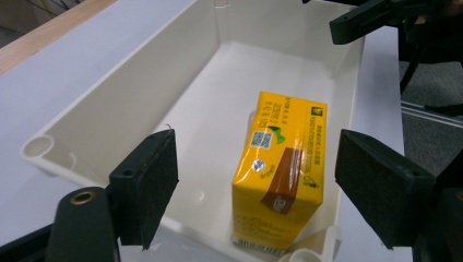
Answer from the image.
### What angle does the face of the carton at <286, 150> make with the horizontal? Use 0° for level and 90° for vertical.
3°

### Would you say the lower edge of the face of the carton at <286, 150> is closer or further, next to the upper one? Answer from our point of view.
closer

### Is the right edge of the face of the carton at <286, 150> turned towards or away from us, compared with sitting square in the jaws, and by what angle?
0°

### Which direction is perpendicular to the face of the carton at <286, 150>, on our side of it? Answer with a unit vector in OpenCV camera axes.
(0.00, -0.57, -0.82)

